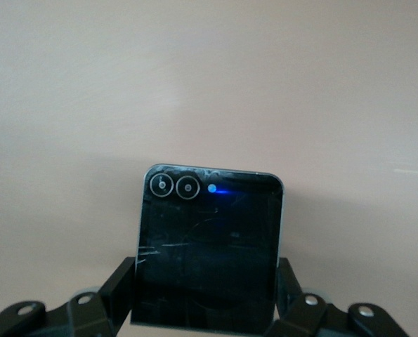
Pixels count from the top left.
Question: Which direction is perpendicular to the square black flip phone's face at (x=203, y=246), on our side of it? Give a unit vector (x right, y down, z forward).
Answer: [-0.08, -0.06, -1.00]

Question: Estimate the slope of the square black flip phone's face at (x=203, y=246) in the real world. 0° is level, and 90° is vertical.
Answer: 9 degrees

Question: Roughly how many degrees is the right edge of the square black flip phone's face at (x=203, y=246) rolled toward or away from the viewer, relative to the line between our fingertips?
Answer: 1 degree toward

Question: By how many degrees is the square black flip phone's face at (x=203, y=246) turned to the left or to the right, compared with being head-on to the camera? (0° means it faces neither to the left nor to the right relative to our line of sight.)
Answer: 6 degrees left

